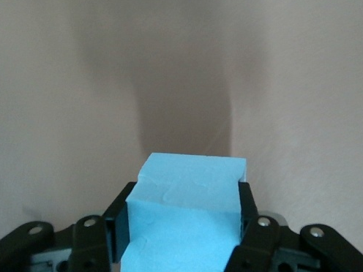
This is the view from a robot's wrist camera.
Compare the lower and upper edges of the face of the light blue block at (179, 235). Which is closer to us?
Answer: Upper.
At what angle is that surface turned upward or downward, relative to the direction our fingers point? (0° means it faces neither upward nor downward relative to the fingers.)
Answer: Down by 4°.
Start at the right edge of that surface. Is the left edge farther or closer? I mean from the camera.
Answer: Farther.
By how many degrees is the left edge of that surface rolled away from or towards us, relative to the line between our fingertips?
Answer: Away by 10°.
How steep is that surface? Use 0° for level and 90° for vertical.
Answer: 3°.
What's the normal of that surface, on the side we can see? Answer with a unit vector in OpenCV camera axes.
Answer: [-0.25, 0.28, -0.93]
